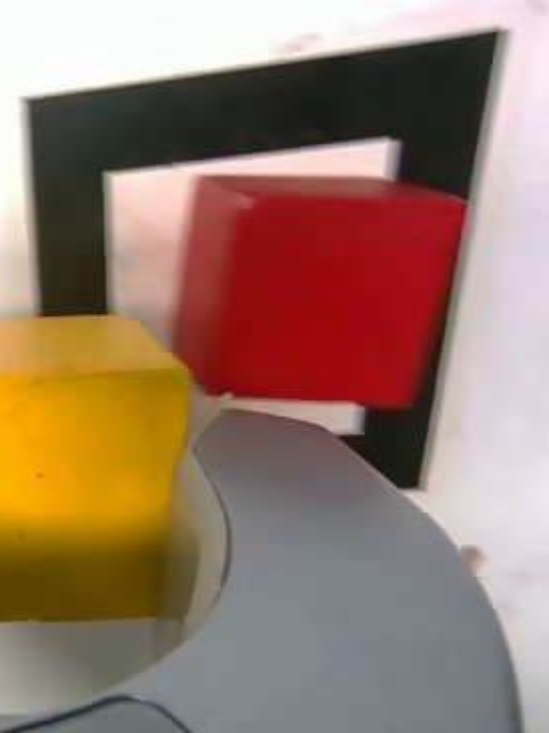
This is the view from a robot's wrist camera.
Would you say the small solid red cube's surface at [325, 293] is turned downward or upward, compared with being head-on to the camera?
Downward.
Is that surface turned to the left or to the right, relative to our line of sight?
To the right.
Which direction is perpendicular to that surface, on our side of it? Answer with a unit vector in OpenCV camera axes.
[0.25, 0.34, -0.91]
